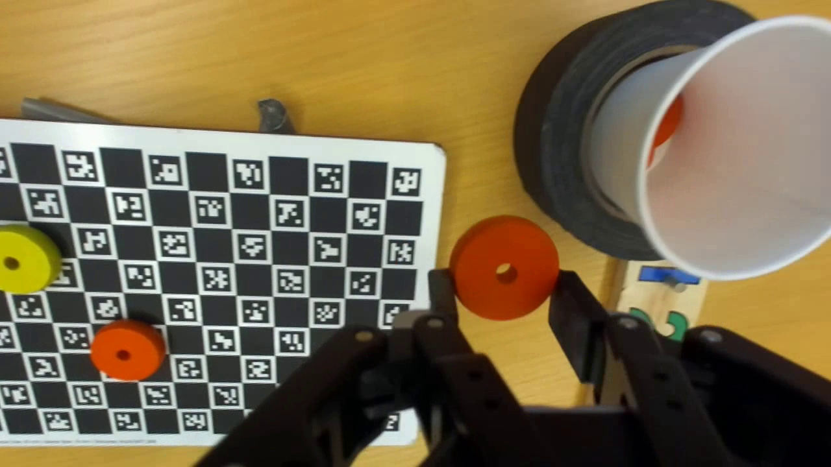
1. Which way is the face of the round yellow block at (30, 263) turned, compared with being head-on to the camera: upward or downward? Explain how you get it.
Normal (right, down, forward): [0.06, 0.34, -0.94]
Result: Downward
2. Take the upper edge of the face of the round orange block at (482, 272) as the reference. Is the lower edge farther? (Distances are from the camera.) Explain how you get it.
Normal (right, down, forward): [0.06, 0.30, -0.95]
Result: Yes
